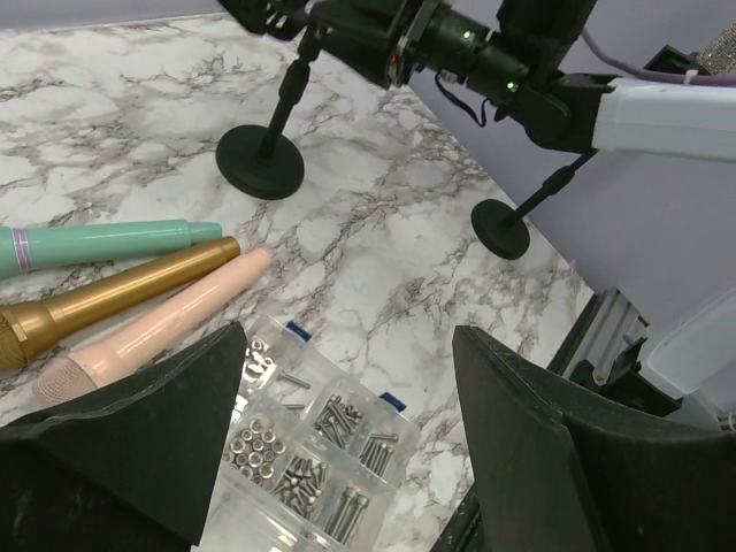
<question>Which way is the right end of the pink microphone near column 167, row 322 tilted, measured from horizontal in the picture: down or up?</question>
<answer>Up</answer>
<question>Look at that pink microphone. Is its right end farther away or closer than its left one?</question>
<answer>Farther away</answer>
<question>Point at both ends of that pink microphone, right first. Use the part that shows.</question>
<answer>column 270, row 256 and column 41, row 403</answer>
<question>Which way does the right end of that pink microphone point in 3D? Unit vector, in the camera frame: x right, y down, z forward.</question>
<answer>(0.49, -0.45, 0.75)</answer>
